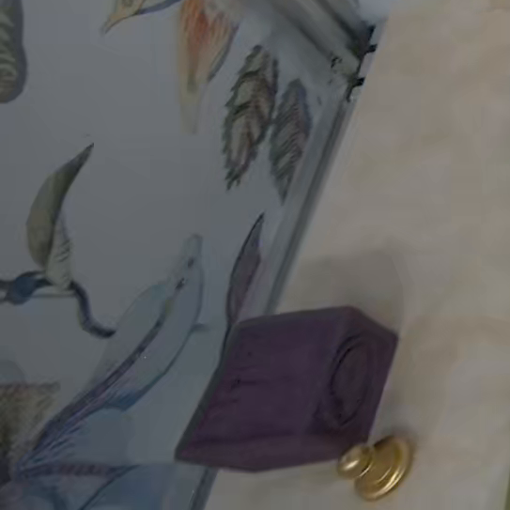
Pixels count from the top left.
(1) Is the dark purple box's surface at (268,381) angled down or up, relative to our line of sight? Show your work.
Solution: Normal (right, down, forward): x=-0.52, y=-0.40, z=-0.76
Result: Up
